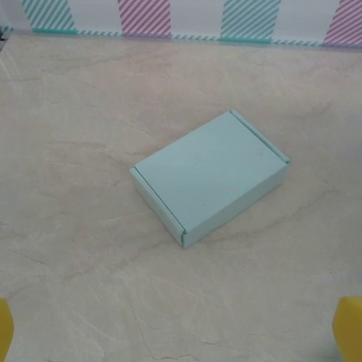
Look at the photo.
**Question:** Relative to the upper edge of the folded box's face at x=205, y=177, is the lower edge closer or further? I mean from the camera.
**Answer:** closer

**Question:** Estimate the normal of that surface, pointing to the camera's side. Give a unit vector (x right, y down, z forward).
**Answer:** x=0.00, y=-0.52, z=-0.86

